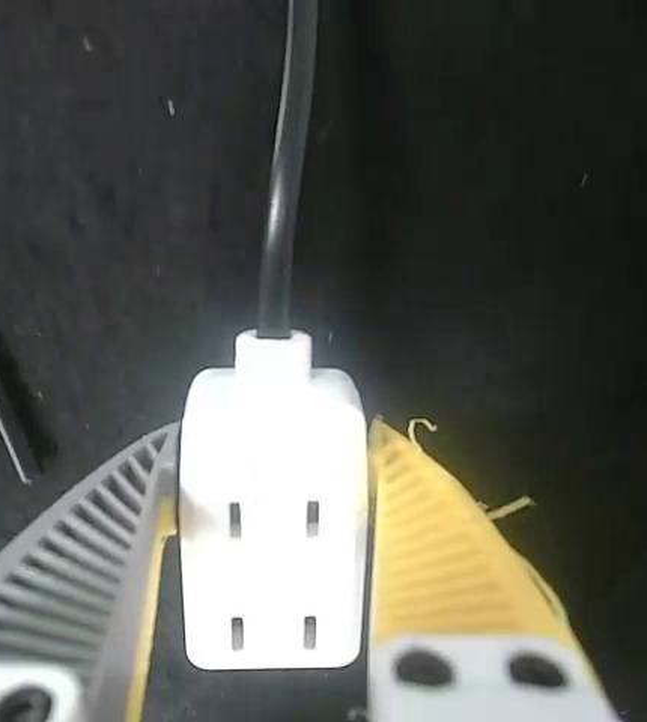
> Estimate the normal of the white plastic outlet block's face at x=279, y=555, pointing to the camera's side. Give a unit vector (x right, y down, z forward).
x=0.08, y=0.35, z=-0.93
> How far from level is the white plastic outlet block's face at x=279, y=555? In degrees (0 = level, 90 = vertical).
0 degrees.
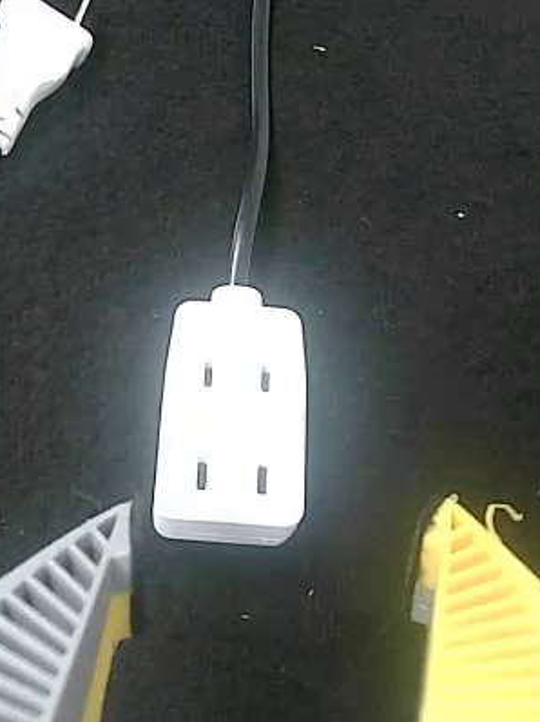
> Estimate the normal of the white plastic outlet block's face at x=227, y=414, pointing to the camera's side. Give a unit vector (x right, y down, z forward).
x=0.10, y=-0.58, z=-0.81
